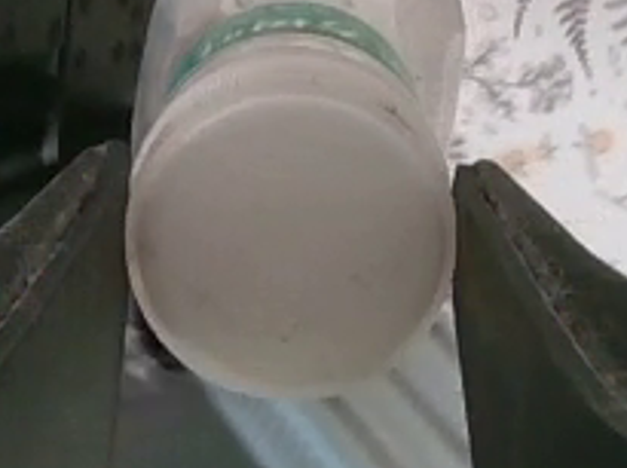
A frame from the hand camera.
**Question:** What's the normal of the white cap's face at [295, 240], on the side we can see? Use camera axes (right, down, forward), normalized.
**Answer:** [0.04, 0.40, -0.92]

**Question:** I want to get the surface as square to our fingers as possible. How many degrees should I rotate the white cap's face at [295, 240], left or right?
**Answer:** Turn it 3 degrees left.

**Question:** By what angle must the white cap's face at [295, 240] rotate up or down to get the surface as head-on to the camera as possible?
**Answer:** Turn it 24 degrees up.

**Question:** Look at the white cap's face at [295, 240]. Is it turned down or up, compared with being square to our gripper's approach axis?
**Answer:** Up.

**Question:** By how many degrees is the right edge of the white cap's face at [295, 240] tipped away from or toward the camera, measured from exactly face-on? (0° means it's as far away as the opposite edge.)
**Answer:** 2 degrees away.

